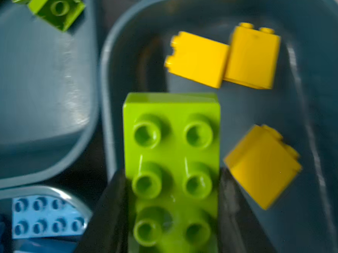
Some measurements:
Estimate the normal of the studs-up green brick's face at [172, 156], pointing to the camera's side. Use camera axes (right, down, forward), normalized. x=0.02, y=0.30, z=-0.95
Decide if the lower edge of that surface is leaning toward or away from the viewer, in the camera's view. away
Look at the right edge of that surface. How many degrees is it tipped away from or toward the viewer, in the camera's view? away by 2 degrees
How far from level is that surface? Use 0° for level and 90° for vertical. 11 degrees
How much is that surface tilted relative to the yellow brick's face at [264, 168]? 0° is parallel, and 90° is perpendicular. 12 degrees
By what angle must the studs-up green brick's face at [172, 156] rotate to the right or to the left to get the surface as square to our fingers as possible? turn it left by 1 degree
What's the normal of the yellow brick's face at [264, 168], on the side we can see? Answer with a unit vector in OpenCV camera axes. x=-0.09, y=0.14, z=-0.99
